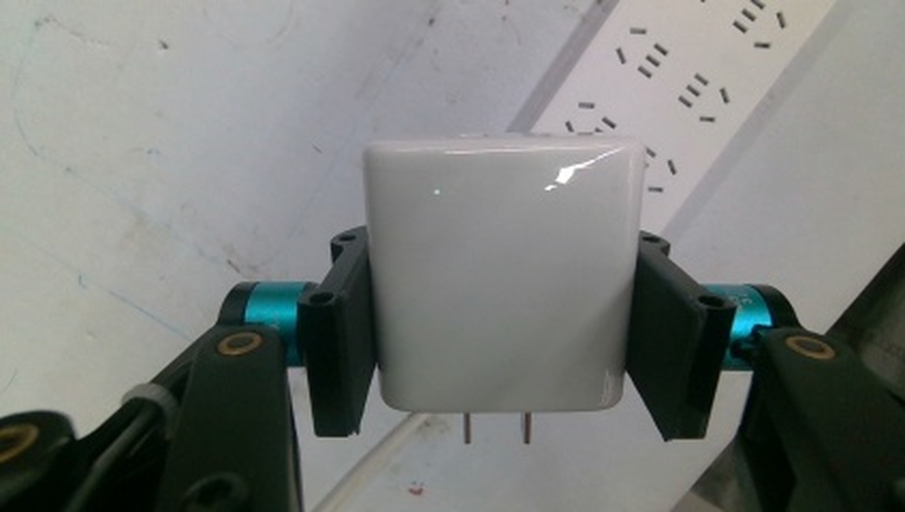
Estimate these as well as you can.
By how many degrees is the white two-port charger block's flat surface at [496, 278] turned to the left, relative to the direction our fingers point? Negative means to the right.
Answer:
2
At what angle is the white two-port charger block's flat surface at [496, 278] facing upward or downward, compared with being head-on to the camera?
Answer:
20° down.
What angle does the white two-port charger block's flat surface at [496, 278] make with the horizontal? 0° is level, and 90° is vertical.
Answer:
7°.
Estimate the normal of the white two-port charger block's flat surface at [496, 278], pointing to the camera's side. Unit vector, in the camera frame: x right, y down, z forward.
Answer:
x=-0.03, y=0.29, z=-0.96
